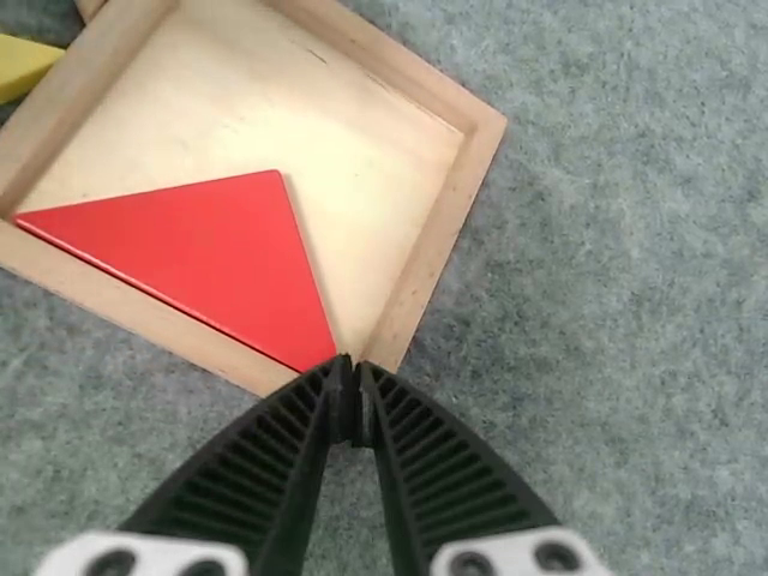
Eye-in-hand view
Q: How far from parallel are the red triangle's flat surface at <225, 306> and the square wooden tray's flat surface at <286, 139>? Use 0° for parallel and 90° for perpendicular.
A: 5 deg
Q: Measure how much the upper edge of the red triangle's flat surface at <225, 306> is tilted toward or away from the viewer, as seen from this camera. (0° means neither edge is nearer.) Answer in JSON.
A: {"direction": "away", "degrees": 5}
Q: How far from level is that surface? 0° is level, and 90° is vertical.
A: 5 deg
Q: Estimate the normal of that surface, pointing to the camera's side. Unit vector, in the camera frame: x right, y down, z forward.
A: [0.31, -0.11, -0.94]
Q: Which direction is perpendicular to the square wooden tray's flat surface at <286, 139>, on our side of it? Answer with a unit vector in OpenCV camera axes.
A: [0.31, -0.20, -0.93]
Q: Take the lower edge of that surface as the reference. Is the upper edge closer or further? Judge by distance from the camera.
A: Further
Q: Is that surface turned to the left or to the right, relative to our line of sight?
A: Right
